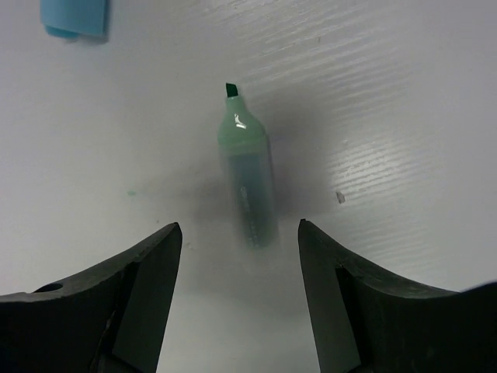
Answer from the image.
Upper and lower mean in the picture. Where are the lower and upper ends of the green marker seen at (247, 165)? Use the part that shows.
(265, 246) and (229, 82)
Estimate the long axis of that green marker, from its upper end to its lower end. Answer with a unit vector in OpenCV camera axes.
x=0.20, y=0.90, z=0.38
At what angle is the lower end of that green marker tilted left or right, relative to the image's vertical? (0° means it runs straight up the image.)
Right by 12 degrees.
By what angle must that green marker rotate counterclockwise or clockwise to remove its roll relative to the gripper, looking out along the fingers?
Turn it clockwise by 12 degrees.
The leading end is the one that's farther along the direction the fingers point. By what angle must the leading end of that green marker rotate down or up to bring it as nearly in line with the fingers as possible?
Turn it down by 63 degrees.
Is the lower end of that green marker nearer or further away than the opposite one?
Further away.
